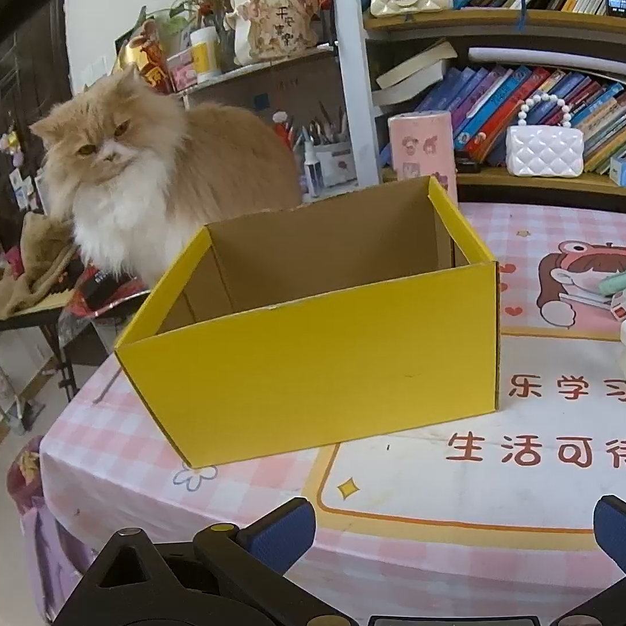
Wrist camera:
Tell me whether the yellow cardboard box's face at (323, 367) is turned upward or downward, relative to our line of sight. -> downward
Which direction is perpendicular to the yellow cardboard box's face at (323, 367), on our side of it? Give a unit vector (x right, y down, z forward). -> [-0.01, 0.51, -0.86]
